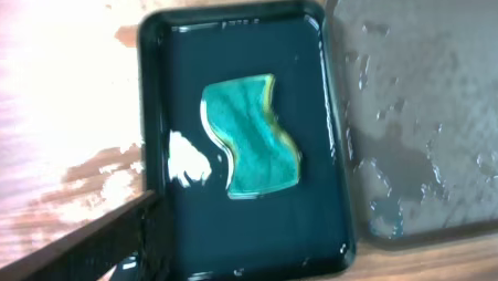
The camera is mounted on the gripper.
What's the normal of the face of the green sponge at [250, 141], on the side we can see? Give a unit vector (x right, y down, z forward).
[-0.19, -0.02, -0.98]
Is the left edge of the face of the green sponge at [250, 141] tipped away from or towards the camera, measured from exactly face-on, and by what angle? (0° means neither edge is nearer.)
Away from the camera by 11 degrees
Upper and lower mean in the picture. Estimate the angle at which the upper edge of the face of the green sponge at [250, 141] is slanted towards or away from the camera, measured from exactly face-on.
Away from the camera by 1 degree
